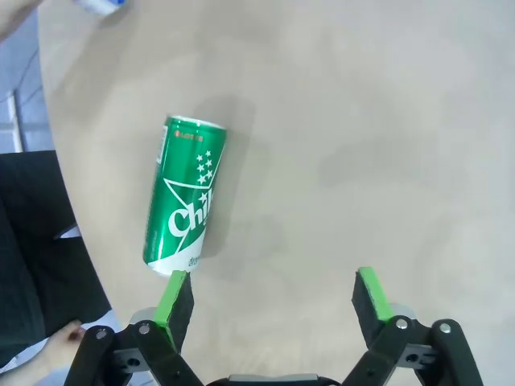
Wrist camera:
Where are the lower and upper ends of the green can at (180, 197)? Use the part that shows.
(166, 275) and (198, 119)
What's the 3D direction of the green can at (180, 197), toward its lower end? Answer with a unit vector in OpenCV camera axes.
x=-0.25, y=0.96, z=0.15
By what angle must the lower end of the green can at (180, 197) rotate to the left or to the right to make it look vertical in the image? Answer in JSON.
{"turn": "right", "degrees": 12}
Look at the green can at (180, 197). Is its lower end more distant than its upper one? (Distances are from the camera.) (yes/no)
yes
